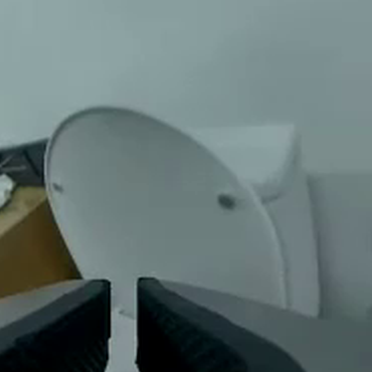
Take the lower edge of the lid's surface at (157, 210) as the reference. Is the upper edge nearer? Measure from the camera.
Yes.
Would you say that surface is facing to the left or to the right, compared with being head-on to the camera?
Left.
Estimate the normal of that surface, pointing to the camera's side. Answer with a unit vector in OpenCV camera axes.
[-0.49, 0.49, -0.72]
